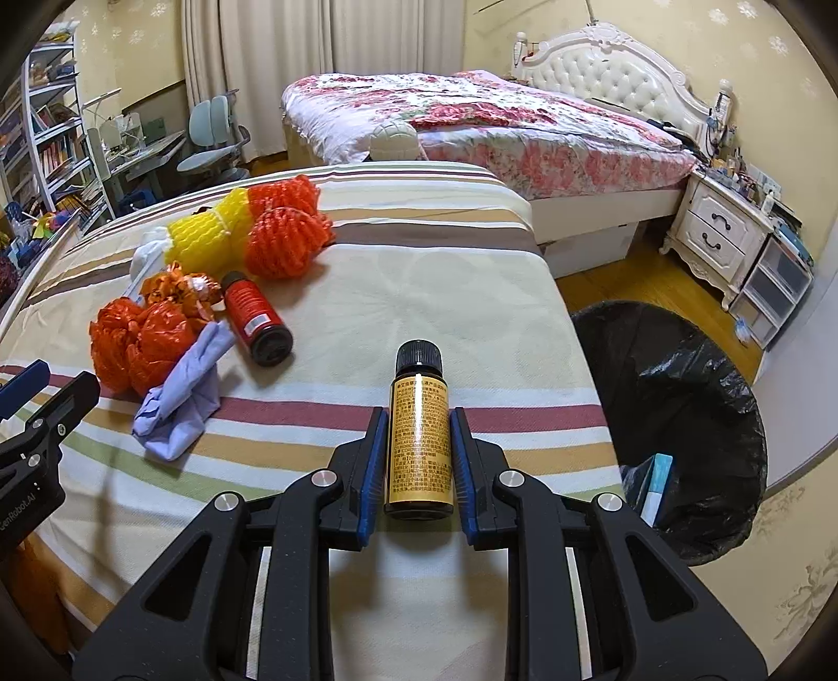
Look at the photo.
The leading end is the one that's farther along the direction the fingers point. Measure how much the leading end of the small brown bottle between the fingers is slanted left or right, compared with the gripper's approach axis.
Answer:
0 degrees
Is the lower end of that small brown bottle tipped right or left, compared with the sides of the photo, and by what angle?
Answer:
0 degrees
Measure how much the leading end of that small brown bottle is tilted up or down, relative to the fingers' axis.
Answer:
32 degrees up
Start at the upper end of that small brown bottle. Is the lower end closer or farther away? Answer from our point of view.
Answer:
Closer
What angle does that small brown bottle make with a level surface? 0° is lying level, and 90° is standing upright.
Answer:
2 degrees
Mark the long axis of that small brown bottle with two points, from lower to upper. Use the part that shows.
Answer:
(419, 519) and (419, 340)
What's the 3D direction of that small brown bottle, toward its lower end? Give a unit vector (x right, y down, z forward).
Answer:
(0.00, 0.74, -0.67)
